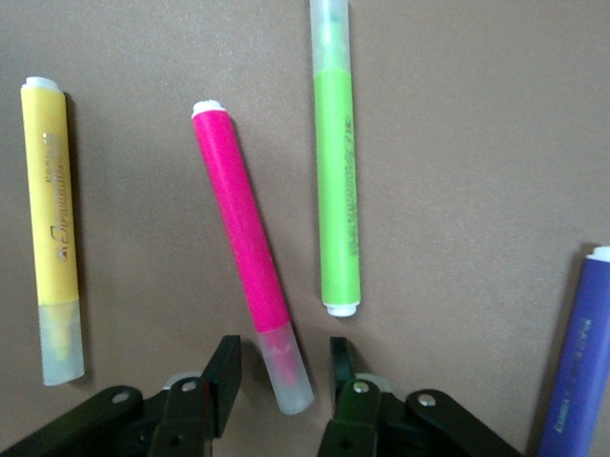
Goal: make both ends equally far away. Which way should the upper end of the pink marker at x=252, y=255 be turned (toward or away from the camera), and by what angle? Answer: Turn it away from the camera by 5°
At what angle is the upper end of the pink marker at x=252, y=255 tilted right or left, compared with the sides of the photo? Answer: Left by 16°
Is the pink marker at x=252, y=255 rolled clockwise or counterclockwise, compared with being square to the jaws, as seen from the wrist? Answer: Counterclockwise
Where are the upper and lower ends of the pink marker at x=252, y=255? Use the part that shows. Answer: x=208, y=100 and x=297, y=413
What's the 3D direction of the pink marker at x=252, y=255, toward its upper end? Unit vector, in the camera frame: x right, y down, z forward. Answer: x=-0.27, y=-0.96, z=-0.04
